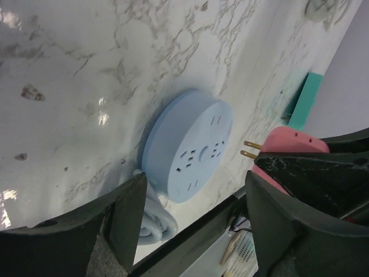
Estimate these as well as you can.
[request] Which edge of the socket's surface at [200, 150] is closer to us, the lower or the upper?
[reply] the upper edge
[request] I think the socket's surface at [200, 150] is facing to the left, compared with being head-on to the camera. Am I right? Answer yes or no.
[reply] no
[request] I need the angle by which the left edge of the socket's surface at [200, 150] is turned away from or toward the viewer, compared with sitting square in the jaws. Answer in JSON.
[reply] {"direction": "toward", "degrees": 53}
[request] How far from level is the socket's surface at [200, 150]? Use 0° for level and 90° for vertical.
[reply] 3°
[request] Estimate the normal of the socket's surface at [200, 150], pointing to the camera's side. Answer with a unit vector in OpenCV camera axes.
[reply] [0.77, 0.41, -0.49]
